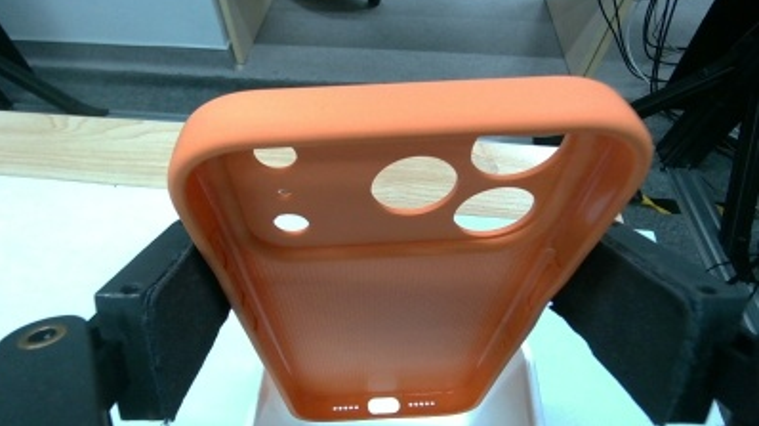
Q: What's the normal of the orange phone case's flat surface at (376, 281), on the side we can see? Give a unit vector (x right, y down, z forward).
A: [0.06, 0.72, -0.69]
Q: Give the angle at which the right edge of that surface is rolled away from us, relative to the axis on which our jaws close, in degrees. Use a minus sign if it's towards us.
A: 1
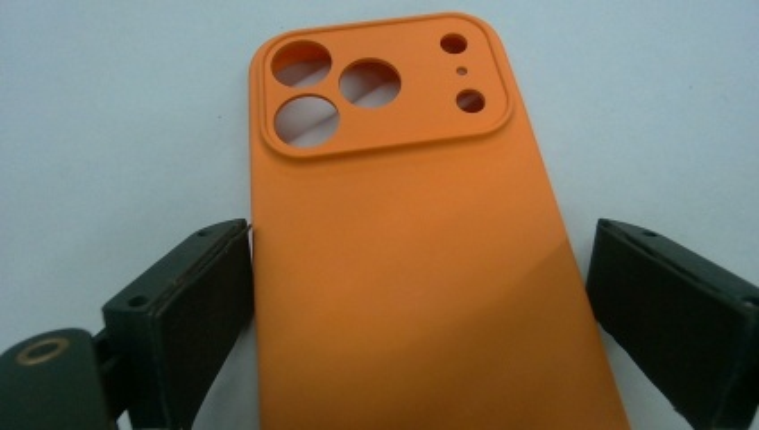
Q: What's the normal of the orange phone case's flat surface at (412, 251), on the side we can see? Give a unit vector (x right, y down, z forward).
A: [0.00, -0.32, -0.95]
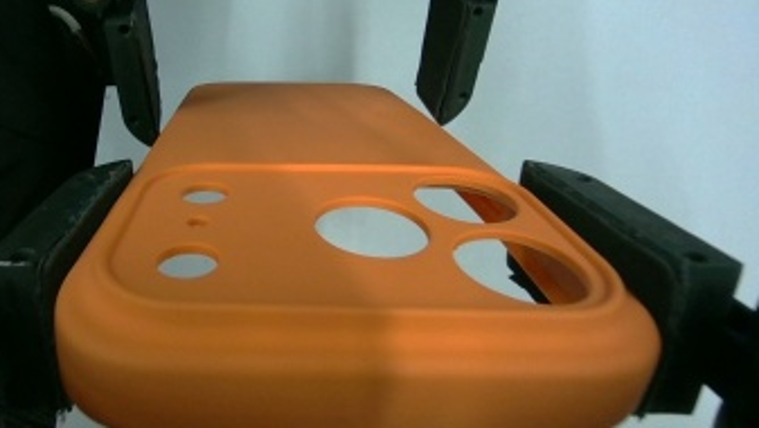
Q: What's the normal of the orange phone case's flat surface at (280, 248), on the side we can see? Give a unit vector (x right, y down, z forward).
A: [0.13, -0.84, -0.52]
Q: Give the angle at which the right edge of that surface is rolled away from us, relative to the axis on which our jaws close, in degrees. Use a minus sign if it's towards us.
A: 2
